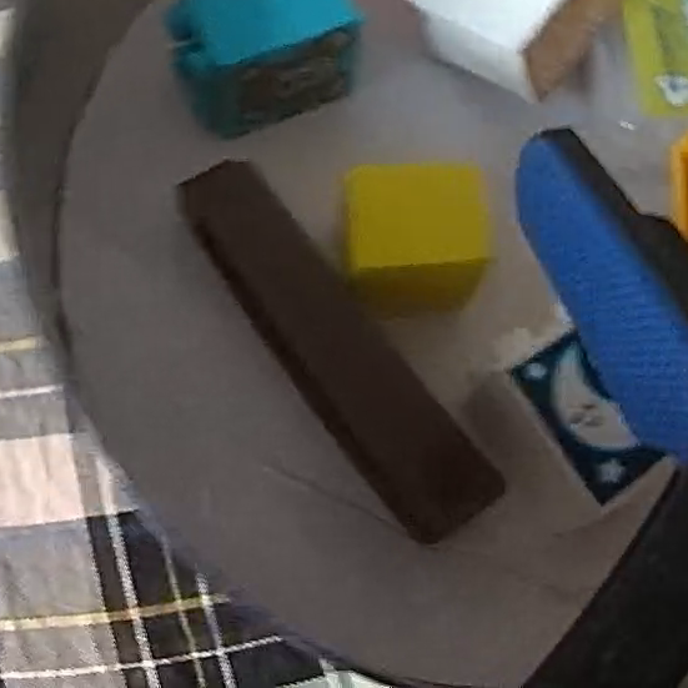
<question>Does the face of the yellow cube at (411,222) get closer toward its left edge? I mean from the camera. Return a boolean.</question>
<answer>True</answer>
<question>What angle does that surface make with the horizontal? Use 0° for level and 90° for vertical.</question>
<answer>2 deg.</answer>
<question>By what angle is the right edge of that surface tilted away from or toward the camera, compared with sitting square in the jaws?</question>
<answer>Toward by 3 deg.</answer>
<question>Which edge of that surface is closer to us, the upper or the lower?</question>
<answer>Lower.</answer>
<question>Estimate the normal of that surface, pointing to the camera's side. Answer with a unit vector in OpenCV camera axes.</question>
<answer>x=0.11, y=-0.35, z=-0.93</answer>
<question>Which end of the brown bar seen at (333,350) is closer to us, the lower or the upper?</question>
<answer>Lower.</answer>
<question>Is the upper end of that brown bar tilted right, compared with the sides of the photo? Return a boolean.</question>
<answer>False</answer>
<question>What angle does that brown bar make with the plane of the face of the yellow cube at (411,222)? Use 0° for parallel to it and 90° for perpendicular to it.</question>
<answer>0 deg.</answer>
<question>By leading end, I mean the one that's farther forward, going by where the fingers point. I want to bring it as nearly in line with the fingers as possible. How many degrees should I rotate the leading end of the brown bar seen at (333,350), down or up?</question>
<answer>Turn it down by 20 deg.</answer>
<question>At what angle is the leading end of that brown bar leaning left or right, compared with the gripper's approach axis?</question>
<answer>Left by 29 deg.</answer>
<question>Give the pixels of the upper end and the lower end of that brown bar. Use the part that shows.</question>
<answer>(206,167) and (464,523)</answer>
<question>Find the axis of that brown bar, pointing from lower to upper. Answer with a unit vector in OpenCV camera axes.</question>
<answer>x=-0.56, y=-0.79, z=0.24</answer>
